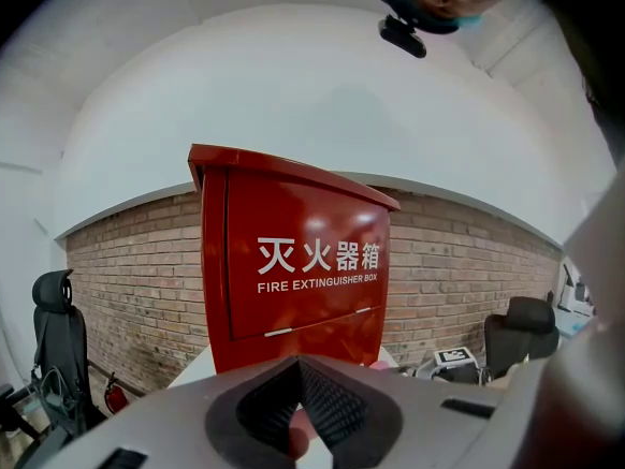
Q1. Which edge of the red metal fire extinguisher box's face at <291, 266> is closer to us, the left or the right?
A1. left

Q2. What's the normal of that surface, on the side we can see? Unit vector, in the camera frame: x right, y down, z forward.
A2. [0.54, -0.09, -0.84]

